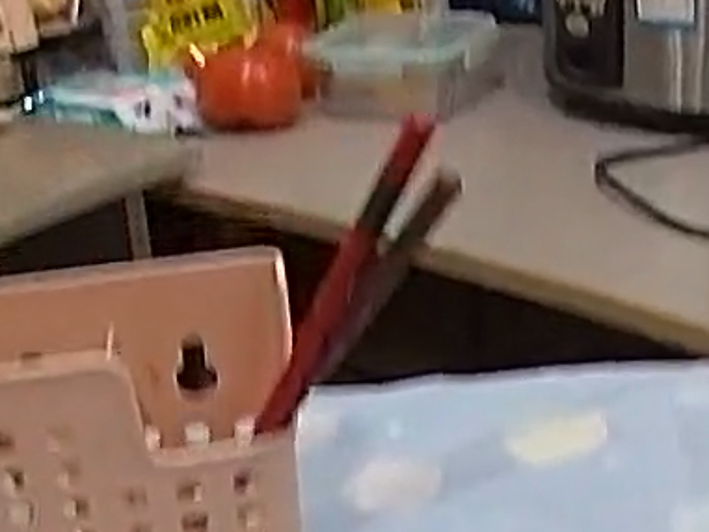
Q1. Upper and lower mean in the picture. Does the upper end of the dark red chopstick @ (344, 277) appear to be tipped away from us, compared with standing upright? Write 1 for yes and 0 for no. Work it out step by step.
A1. Ends: upper (422, 115); lower (264, 438)
Axis, lower to upper (right, down, forward): x=0.38, y=-0.78, z=-0.50
Up: x=-0.10, y=-0.91, z=-0.39
Result: 0

